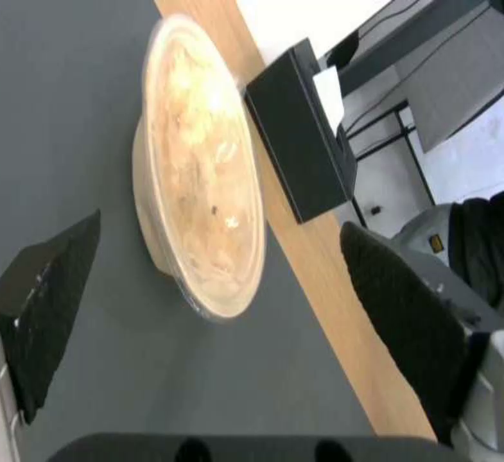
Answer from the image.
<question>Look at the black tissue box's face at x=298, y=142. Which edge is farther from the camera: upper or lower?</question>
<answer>Lower.</answer>
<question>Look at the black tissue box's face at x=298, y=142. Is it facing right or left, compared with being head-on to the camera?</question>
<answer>Left.</answer>
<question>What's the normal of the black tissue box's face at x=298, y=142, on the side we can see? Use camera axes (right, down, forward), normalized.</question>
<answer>x=-0.30, y=0.46, z=-0.83</answer>
